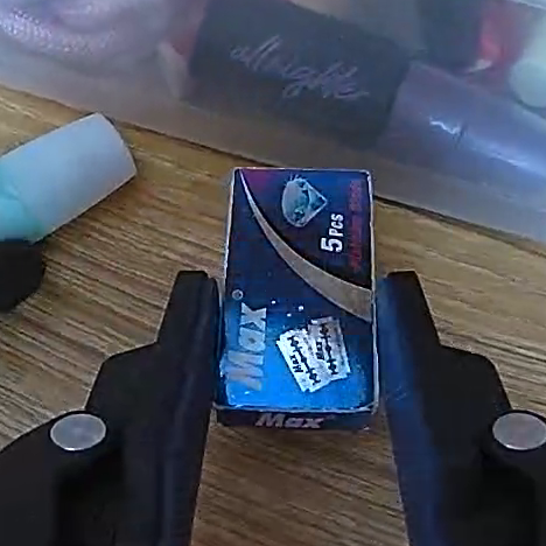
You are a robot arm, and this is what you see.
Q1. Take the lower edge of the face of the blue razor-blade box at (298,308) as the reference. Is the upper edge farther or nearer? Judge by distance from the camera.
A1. farther

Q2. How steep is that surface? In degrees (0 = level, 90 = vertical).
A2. 2 deg

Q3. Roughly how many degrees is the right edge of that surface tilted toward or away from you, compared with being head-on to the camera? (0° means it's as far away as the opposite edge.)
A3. toward by 1 deg

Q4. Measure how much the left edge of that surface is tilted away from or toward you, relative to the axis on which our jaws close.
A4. away by 2 deg

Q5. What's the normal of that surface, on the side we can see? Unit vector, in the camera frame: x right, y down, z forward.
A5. (-0.05, -0.42, -0.90)

